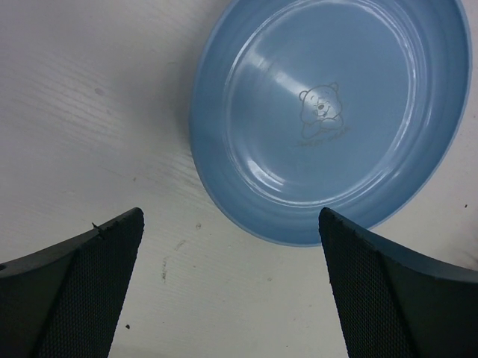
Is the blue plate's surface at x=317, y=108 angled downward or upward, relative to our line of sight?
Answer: downward
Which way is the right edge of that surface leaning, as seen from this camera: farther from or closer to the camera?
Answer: farther from the camera
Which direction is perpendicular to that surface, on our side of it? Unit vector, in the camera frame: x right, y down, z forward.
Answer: x=0.21, y=0.38, z=-0.90
